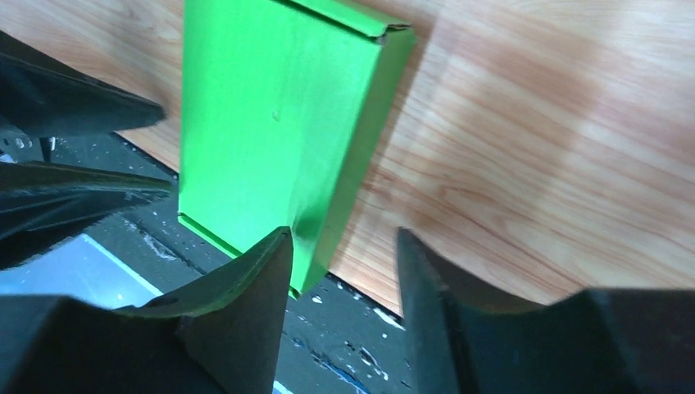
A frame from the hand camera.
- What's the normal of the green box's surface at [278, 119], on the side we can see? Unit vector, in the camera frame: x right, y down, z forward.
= [-0.46, 0.41, -0.79]
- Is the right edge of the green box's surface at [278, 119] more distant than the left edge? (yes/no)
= no
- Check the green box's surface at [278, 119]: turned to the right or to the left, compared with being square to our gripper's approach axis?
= to the left
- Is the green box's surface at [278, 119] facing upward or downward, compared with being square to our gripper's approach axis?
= upward
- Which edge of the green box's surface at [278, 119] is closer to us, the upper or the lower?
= the upper edge
